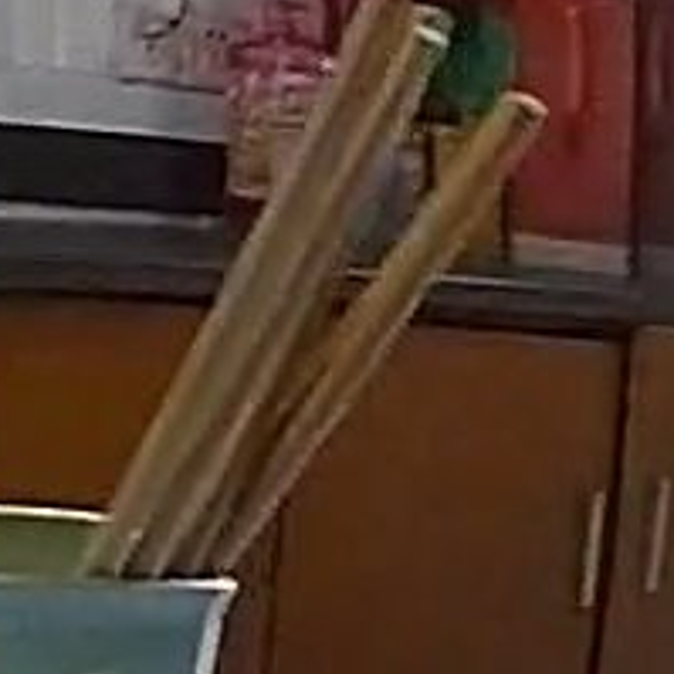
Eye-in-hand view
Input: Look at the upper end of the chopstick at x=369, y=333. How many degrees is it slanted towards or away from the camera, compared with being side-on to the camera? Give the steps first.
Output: Ends: upper x=526, y=93; lower x=202, y=570
Axis, lower to upper (right, down, forward): (0.59, -0.80, -0.09)
Result: Towards the camera by 4 degrees
